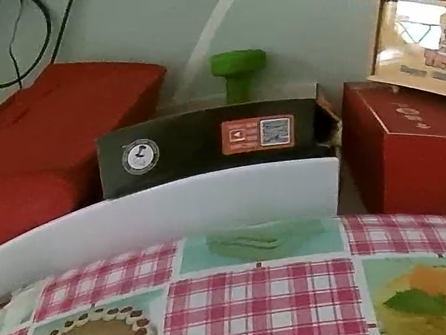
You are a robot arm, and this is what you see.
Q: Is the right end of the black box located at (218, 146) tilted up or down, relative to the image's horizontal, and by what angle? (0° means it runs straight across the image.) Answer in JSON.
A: {"direction": "up", "degrees": 11}
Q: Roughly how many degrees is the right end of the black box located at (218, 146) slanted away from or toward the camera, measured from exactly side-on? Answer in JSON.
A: {"direction": "toward", "degrees": 1}
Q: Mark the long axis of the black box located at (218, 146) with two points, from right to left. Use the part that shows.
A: (340, 133) and (99, 178)
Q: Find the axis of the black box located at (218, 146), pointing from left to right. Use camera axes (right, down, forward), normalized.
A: x=0.99, y=-0.14, z=-0.01
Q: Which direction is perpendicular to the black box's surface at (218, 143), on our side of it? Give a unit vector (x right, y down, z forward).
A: x=0.00, y=0.05, z=-1.00
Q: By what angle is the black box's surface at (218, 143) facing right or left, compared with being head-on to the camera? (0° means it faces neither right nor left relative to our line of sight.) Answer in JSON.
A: {"direction": "left", "degrees": 1}
